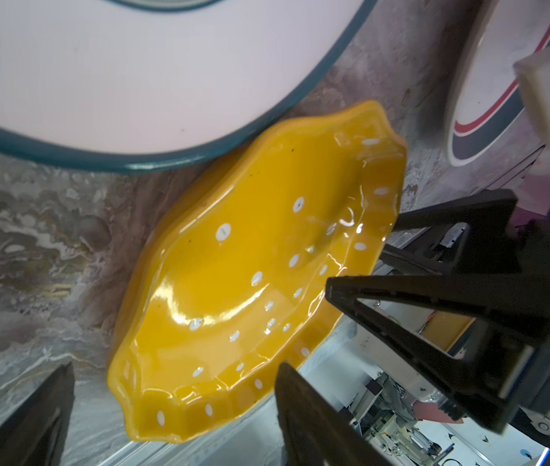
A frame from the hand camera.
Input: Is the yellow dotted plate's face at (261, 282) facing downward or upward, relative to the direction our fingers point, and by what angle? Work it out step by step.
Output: Normal (right, down, forward): [0.69, 0.48, -0.54]
Fingers: [-0.32, -0.46, 0.83]
Result: 5 degrees downward.
